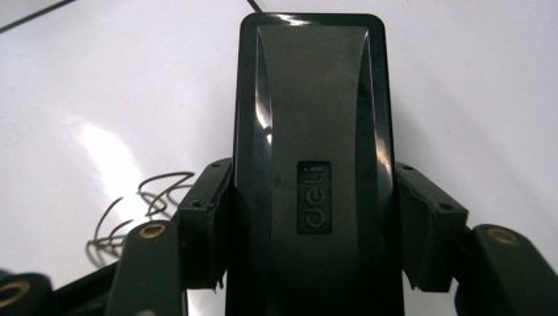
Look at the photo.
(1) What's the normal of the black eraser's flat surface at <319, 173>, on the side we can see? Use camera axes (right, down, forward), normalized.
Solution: x=-0.03, y=-0.20, z=-0.98
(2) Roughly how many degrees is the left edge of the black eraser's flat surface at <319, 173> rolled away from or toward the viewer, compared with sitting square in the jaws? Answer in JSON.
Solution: {"direction": "away", "degrees": 2}
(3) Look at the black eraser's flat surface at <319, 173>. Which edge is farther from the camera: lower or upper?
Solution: the upper edge
